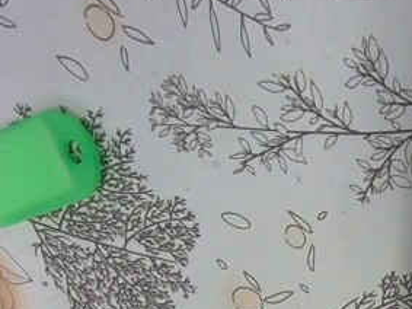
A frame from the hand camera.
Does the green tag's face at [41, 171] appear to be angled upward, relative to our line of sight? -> No
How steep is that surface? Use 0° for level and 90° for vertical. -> 4 degrees
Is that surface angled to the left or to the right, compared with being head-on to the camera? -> Left
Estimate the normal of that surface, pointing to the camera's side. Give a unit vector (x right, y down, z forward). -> x=-0.59, y=0.11, z=-0.80
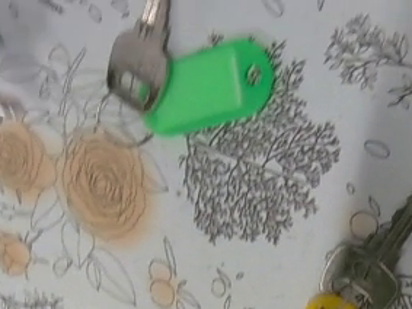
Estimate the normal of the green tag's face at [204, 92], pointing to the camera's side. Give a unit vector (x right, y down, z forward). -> x=-0.54, y=-0.04, z=-0.84
